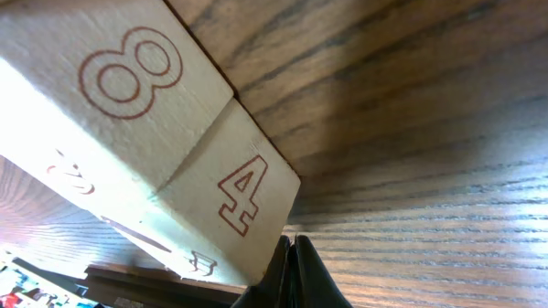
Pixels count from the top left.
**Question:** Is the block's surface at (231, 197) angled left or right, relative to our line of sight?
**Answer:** Right

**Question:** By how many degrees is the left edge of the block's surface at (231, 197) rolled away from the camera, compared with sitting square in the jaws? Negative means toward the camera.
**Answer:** -49

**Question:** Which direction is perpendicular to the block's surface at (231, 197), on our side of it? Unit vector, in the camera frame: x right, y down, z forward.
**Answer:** [0.72, -0.15, -0.68]

